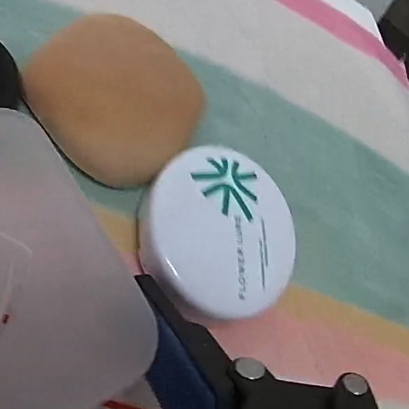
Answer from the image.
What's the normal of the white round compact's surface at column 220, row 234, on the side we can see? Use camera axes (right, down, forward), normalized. x=0.46, y=-0.37, z=-0.81
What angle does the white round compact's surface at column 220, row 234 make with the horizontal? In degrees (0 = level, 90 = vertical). 2 degrees.
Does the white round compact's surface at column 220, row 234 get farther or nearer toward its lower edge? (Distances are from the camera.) Nearer.
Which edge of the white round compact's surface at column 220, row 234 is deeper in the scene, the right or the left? Right.
